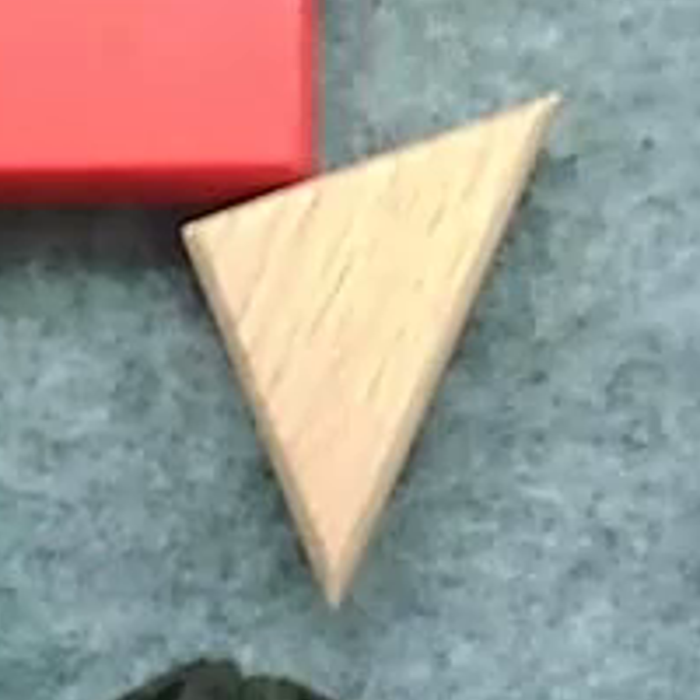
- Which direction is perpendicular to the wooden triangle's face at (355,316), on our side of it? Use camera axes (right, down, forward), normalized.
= x=0.00, y=-0.19, z=-0.98
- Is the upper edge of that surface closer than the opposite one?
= no
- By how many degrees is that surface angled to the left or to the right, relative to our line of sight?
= 0 degrees
